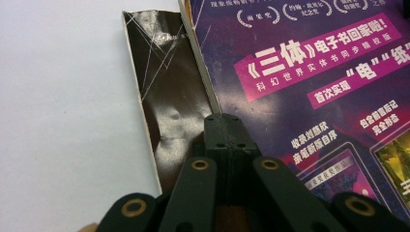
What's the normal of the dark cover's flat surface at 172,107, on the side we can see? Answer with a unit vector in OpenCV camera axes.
x=0.17, y=-0.31, z=-0.94
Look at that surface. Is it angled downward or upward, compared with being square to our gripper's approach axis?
Up
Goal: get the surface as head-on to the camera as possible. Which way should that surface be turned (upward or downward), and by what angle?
Turn it 20 degrees down
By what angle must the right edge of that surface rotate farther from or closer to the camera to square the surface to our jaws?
Turn it 10 degrees closer to the camera
